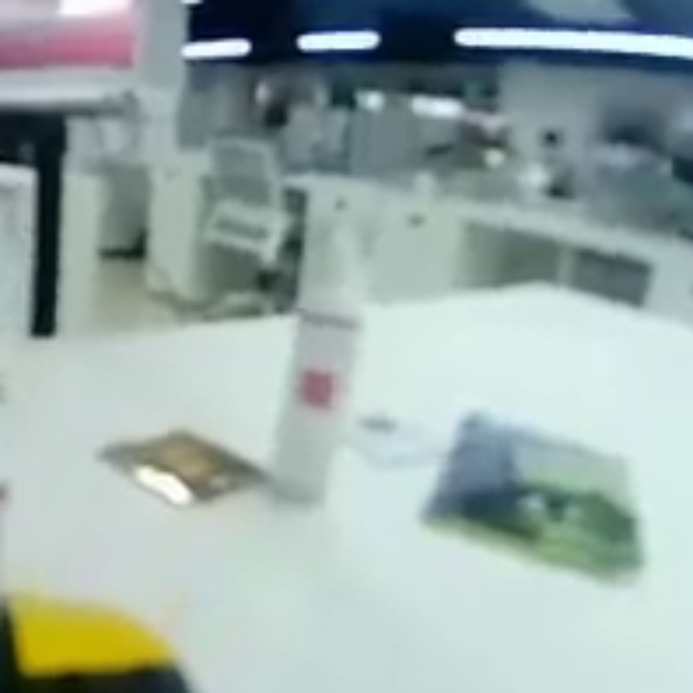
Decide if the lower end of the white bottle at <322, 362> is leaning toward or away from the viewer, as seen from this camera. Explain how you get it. Ends: lower <294, 501>; upper <339, 221>
Axis, upper to lower (right, down, forward): x=-0.15, y=0.97, z=0.19
Result: away
